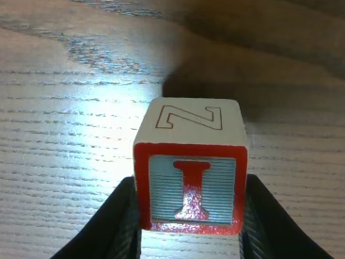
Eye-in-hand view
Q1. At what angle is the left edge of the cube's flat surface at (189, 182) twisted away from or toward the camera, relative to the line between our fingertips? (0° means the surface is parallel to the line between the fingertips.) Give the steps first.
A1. Normal (right, down, forward): x=-0.09, y=0.44, z=-0.90
Line between the fingertips: x=1.00, y=0.01, z=-0.05
Result: Away by 2 degrees.

